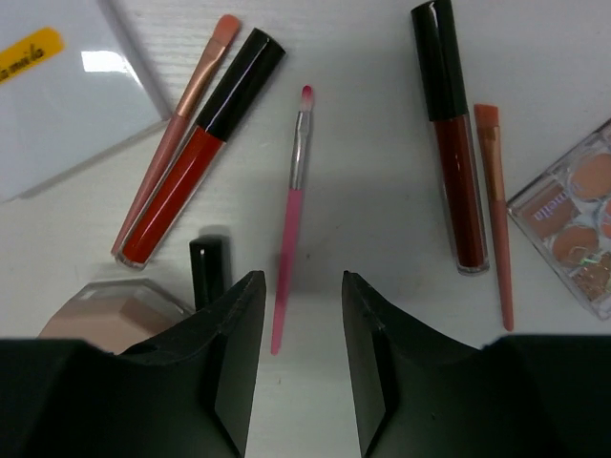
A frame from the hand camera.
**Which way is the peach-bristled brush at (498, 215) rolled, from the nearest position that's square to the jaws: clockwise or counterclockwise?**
counterclockwise

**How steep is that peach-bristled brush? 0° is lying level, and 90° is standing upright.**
1°

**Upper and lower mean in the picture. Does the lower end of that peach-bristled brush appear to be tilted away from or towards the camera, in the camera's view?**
away

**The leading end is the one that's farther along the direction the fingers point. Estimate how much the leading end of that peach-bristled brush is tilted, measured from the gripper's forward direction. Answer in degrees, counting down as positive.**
-62

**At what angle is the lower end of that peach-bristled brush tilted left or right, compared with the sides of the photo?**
7° right

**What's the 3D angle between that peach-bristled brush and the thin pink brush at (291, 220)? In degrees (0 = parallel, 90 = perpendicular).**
24°

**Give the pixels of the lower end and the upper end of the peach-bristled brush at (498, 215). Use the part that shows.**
(510, 330) and (484, 102)

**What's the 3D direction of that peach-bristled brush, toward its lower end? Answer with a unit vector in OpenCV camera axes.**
(0.28, 0.90, 0.34)

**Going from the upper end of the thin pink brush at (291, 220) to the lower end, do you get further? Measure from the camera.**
yes

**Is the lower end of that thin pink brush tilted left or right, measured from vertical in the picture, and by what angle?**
7° left

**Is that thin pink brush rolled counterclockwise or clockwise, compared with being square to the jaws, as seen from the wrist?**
clockwise

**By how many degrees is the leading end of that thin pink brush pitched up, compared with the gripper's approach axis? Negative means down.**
61

